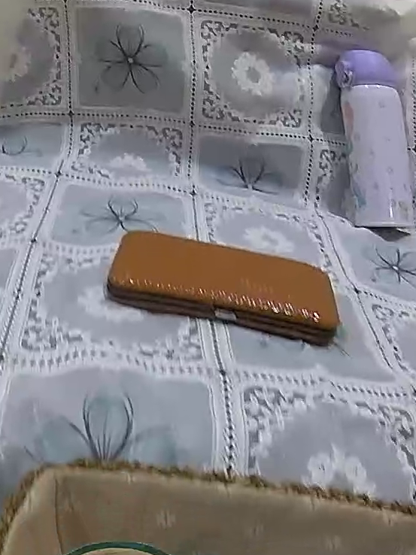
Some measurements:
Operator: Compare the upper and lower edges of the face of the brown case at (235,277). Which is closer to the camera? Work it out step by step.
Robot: Normal (right, down, forward): [0.18, -0.82, -0.54]
Result: Lower.
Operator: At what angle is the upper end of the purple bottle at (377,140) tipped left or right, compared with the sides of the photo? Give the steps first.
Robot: Ends: upper (361,48); lower (388,232)
Result: Left by 8°.
